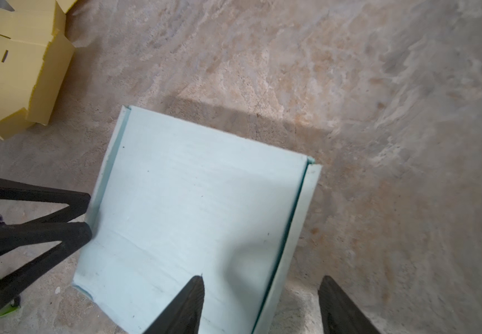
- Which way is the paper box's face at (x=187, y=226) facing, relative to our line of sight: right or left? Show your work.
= Normal (right, down, forward): (-0.39, -0.18, -0.90)
Result: left
